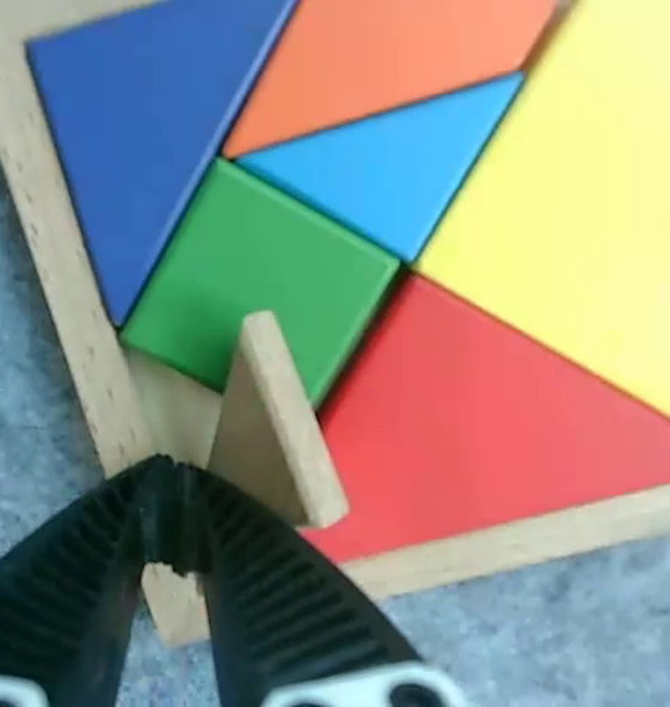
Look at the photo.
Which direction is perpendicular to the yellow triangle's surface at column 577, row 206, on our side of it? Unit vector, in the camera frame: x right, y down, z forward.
(0.17, 0.20, -0.96)
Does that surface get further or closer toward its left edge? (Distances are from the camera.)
Closer
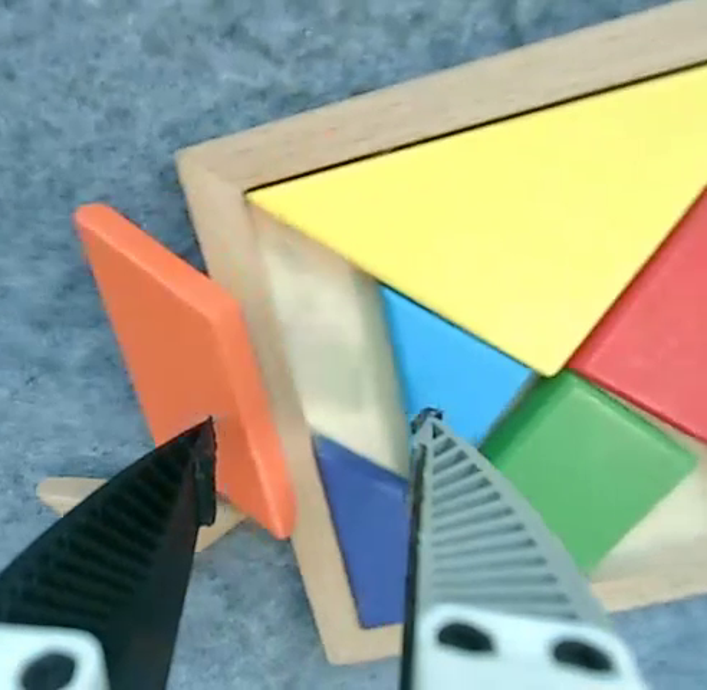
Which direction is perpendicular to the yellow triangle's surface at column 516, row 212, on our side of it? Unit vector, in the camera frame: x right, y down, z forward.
(0.12, 0.31, -0.94)
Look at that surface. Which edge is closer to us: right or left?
The left edge
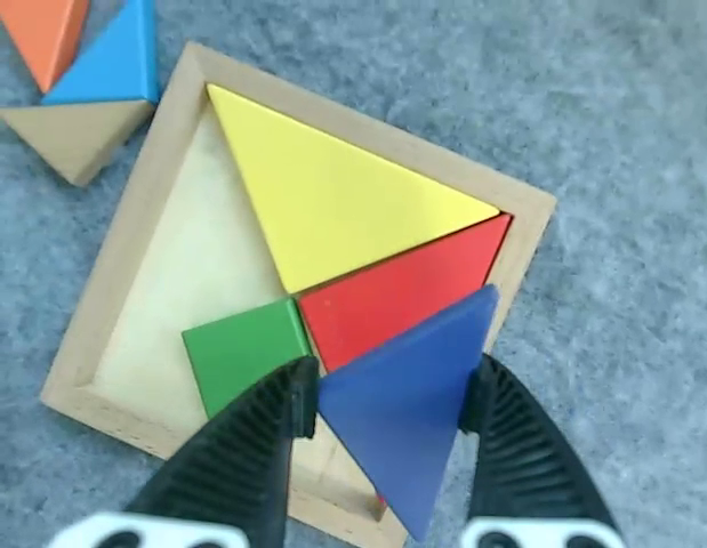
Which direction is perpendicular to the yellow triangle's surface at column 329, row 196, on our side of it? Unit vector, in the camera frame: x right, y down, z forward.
(-0.08, -0.01, -1.00)
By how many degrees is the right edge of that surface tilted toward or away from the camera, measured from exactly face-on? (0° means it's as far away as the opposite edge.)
Toward the camera by 7 degrees
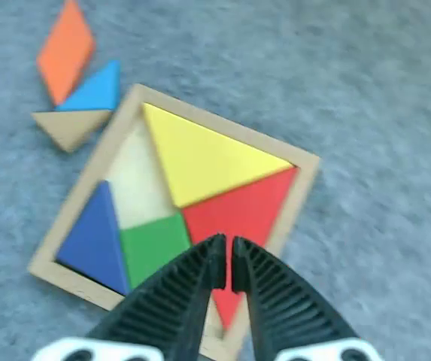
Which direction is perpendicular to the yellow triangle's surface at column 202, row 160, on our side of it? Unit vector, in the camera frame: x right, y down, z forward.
(-0.10, -0.25, -0.96)
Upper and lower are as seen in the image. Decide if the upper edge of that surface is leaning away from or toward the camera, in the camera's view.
Away from the camera
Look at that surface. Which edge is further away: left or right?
The left edge
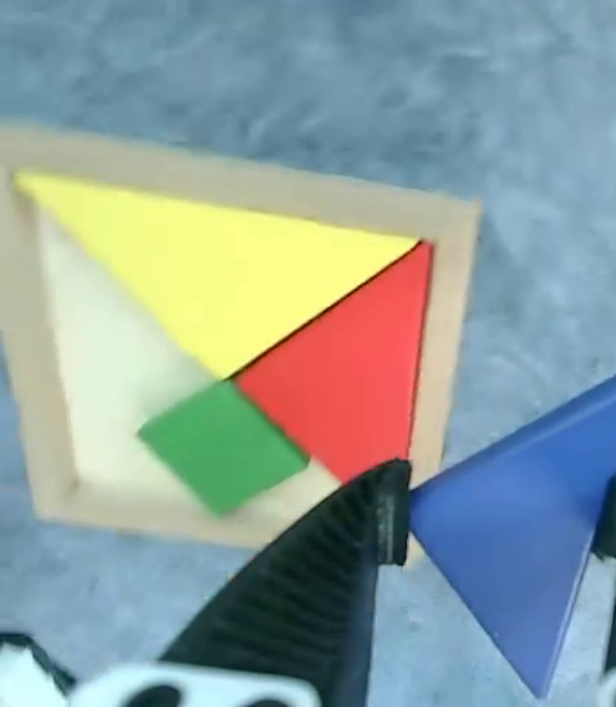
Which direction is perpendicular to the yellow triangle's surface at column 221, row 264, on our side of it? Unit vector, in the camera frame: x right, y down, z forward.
(-0.26, 0.44, -0.86)
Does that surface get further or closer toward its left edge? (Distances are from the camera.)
Further
